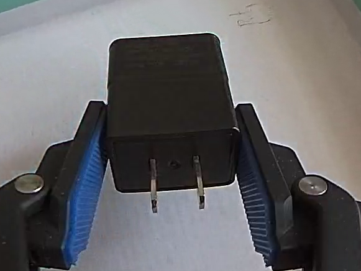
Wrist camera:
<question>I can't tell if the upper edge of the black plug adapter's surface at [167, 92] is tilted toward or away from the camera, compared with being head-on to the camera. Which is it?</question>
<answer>Away from the camera.</answer>
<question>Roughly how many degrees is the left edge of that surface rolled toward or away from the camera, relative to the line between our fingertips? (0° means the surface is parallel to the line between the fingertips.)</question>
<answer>3° away from the camera.</answer>
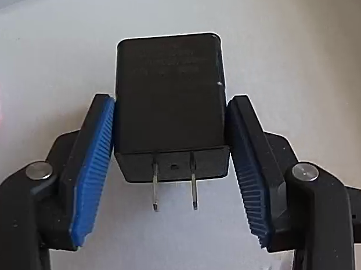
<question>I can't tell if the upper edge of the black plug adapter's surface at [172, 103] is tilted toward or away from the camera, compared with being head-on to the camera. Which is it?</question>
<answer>Away from the camera.</answer>
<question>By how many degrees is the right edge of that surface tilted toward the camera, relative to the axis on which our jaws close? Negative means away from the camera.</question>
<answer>7</answer>
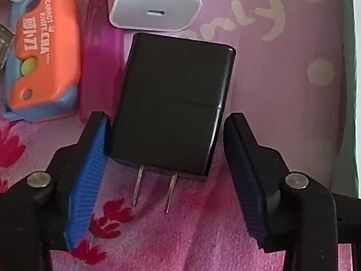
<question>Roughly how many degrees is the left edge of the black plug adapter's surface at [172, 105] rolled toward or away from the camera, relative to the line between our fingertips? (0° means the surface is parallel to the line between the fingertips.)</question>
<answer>6° away from the camera.</answer>
